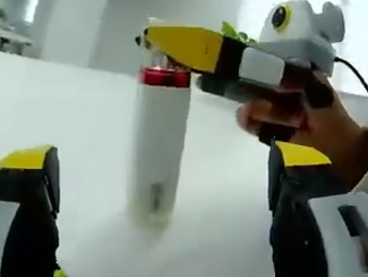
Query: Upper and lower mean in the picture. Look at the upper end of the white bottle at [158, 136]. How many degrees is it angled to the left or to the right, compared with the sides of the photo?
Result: 5° to the right
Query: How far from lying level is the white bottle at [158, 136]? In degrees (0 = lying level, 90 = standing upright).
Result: 81°
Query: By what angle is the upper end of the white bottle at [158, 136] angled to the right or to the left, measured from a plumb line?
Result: 9° to the left
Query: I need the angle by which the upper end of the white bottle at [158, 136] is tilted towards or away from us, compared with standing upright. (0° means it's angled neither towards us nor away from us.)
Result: 1° away from us
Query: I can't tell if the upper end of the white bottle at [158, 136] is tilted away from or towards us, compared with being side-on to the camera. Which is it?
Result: Towards us
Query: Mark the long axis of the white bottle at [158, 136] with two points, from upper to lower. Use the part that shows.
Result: [166, 46] and [150, 224]
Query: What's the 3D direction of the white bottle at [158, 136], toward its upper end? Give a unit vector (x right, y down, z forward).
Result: x=0.09, y=-0.96, z=-0.28
